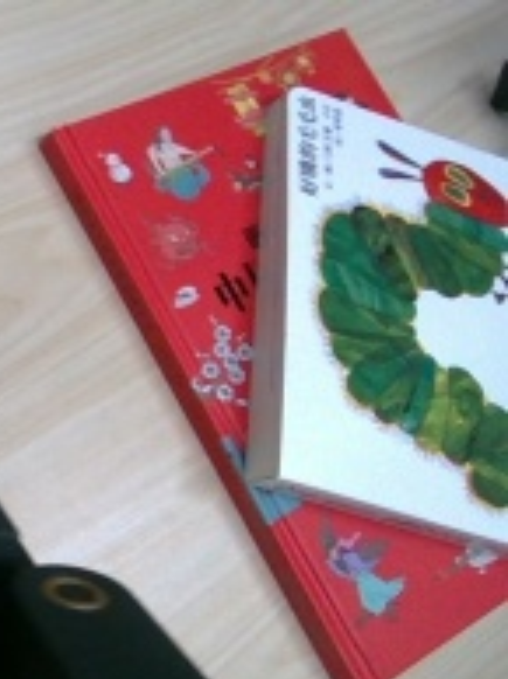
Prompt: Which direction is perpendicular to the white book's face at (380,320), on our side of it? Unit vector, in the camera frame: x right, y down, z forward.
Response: [0.67, -0.33, -0.67]

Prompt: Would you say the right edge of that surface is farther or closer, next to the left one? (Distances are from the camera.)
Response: Farther.

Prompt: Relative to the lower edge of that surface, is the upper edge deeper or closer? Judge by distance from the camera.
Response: Deeper.

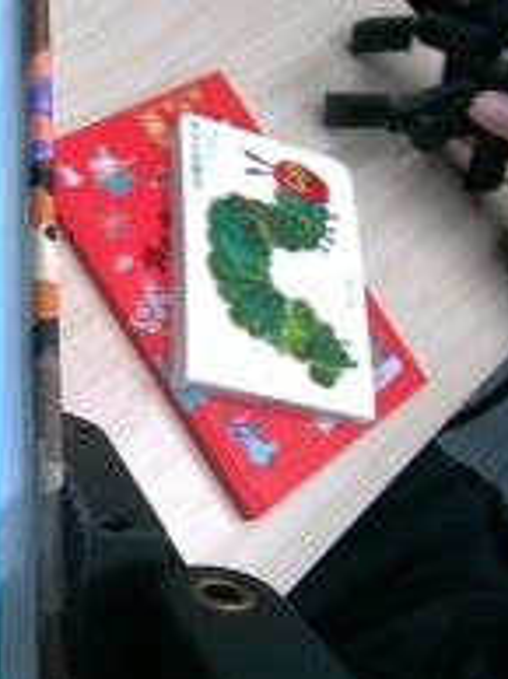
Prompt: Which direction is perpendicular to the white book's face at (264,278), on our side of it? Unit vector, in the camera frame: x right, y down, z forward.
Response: [0.63, -0.36, -0.69]

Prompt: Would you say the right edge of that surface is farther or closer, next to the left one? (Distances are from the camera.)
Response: Farther.

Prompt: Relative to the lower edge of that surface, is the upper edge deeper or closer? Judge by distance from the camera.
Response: Deeper.

